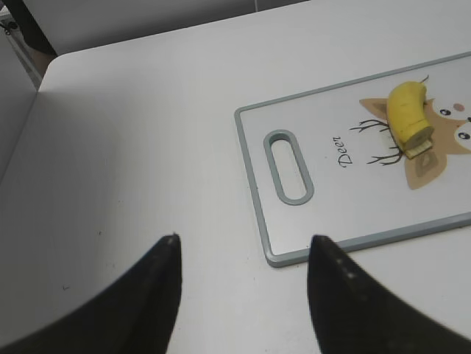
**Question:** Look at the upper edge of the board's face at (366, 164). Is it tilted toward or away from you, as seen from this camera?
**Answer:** Away

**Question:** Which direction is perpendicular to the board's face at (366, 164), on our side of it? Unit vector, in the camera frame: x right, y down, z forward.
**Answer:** (-0.16, -0.57, -0.80)

